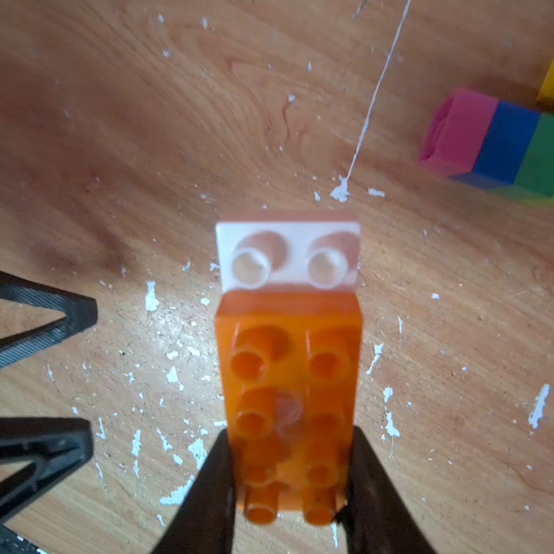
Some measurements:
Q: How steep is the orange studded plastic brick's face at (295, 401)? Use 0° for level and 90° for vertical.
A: 9°
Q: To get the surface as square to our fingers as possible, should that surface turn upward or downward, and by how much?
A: turn it downward by 10°
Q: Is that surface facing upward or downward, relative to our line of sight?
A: downward
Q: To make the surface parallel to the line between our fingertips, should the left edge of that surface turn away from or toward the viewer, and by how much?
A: turn it toward the viewer by 1°
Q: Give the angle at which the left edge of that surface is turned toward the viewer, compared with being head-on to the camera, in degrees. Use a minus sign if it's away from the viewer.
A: -1
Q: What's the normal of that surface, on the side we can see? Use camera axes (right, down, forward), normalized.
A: [-0.07, 0.32, -0.95]
